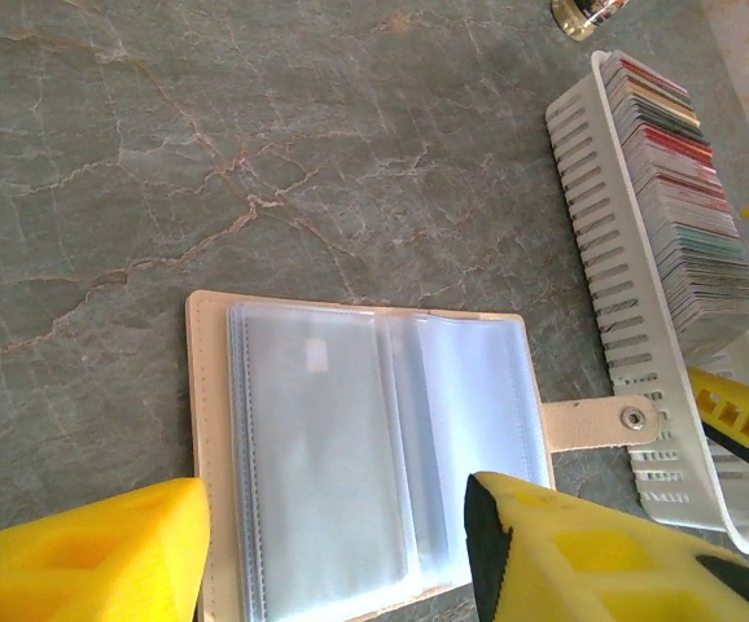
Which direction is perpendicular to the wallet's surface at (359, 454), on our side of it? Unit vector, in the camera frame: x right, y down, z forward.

x=0.62, y=-0.27, z=-0.74

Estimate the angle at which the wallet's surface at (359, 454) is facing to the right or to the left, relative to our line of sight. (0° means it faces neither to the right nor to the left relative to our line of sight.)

Right by 36 degrees

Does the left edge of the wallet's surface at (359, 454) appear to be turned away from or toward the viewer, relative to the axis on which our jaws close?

Toward

